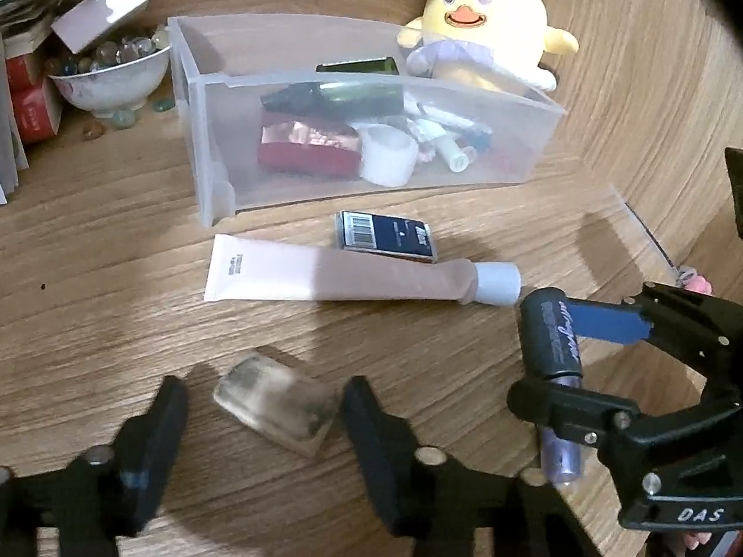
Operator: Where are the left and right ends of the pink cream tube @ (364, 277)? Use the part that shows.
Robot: (205, 270) and (520, 286)
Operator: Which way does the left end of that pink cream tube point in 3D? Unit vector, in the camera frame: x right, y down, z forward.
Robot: [-0.99, -0.05, -0.16]
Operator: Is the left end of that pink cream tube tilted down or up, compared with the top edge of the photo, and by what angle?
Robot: 3° up
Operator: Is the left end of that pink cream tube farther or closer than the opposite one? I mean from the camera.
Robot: closer
